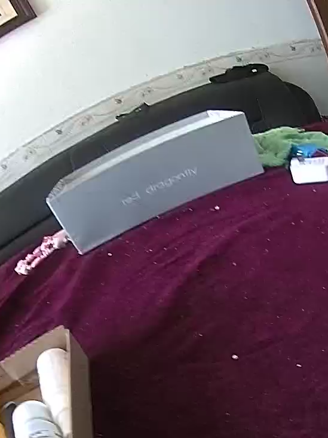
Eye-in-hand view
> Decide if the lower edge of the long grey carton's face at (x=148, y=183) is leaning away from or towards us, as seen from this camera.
Away from us.
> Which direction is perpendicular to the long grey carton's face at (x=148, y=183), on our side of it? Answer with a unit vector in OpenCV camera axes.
[0.15, 0.29, -0.94]
